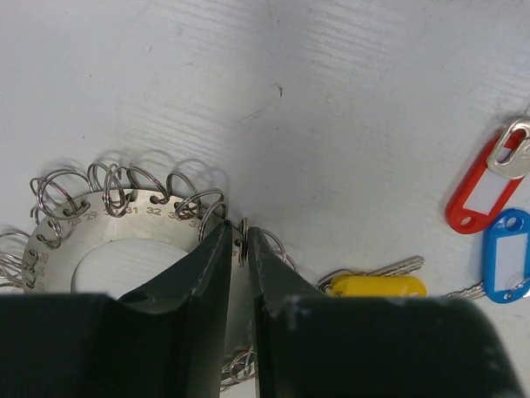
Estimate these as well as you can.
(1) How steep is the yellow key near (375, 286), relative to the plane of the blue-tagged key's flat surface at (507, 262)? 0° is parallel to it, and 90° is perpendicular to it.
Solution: 2 deg.
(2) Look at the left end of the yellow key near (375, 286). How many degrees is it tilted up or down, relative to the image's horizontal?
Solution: 1 deg up.
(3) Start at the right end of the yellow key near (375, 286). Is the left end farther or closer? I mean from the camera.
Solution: Closer.
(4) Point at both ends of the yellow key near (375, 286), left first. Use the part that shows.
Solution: (329, 285) and (425, 287)
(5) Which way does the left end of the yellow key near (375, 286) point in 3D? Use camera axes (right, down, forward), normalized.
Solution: x=-1.00, y=-0.03, z=-0.07
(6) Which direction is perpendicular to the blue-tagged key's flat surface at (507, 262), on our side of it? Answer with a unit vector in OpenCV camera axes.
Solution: x=0.02, y=0.35, z=-0.94
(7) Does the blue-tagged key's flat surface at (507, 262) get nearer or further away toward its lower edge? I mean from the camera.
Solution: Further away.
